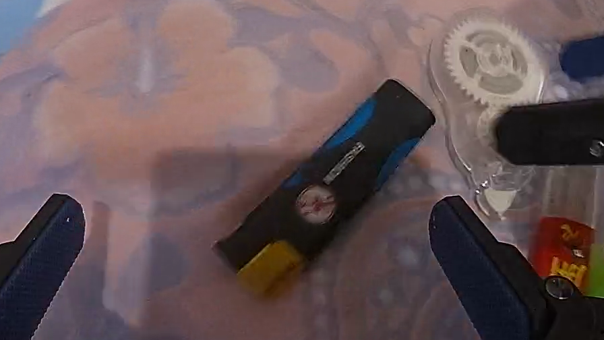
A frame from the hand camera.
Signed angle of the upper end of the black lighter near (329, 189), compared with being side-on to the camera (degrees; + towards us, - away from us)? -18
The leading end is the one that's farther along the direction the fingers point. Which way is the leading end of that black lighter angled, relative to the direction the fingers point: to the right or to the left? Right
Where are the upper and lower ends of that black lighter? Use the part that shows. (414, 95) and (237, 278)
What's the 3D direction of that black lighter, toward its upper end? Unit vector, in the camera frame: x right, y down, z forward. [0.68, -0.68, 0.27]
